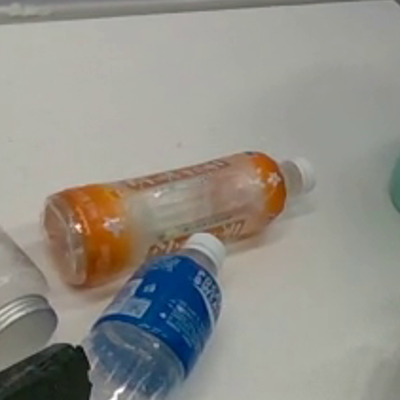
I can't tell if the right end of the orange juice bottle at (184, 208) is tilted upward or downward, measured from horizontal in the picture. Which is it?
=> upward
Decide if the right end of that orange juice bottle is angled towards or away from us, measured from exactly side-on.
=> away from us
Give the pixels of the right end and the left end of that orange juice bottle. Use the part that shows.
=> (313, 173) and (49, 246)
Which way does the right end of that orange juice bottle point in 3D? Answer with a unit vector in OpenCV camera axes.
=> (0.82, -0.23, 0.53)
